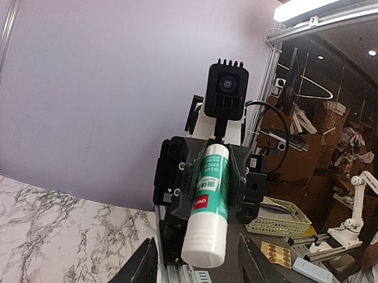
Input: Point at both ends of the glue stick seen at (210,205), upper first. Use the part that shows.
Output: (219,144) and (199,267)
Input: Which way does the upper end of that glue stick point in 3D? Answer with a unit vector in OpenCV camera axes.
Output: [0.20, -0.56, 0.81]
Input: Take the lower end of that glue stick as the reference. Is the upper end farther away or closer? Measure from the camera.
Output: Farther away
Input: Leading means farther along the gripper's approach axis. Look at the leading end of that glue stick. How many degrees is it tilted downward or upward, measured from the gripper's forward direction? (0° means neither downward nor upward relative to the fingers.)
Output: Upward by 10 deg
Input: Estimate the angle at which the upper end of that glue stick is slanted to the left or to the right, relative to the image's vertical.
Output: To the right by 9 deg
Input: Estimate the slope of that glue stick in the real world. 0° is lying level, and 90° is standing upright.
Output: 24 deg
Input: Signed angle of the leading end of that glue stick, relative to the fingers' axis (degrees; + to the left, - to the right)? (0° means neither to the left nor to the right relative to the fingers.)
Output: -10
